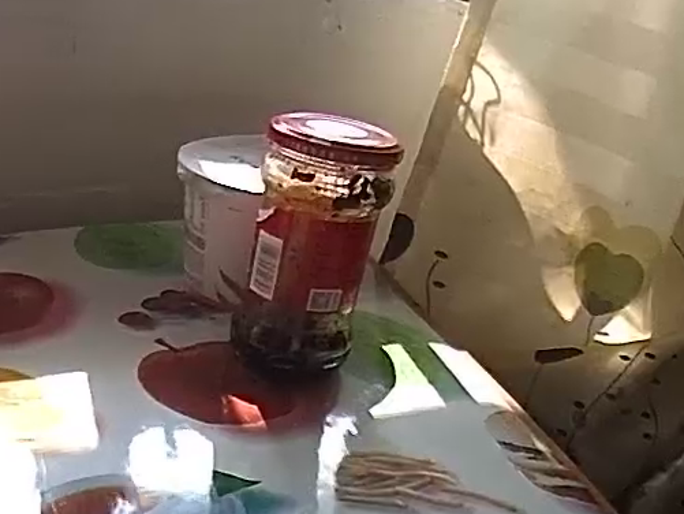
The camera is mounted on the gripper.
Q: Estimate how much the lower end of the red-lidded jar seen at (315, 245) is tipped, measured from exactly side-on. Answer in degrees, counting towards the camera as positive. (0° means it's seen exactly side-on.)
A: -21
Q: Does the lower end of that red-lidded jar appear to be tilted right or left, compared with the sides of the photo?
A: left
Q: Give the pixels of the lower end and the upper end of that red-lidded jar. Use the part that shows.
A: (286, 376) and (346, 116)
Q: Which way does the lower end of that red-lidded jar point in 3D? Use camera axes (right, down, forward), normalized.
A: [-0.21, 0.91, 0.35]
